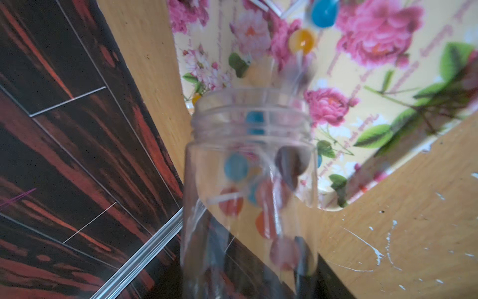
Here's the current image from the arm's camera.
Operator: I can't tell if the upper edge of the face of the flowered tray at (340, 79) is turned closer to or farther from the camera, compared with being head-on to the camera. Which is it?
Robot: Closer
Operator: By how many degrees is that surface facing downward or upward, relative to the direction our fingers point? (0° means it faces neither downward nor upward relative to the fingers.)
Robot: Down by 17 deg
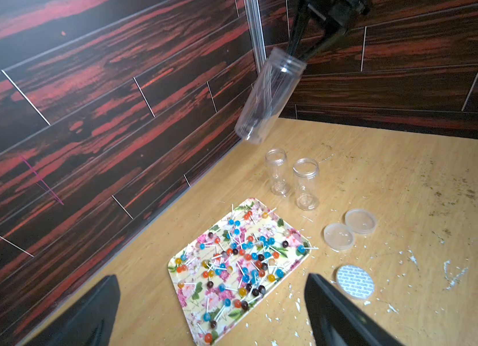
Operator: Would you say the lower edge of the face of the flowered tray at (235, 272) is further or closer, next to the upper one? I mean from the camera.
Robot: Closer
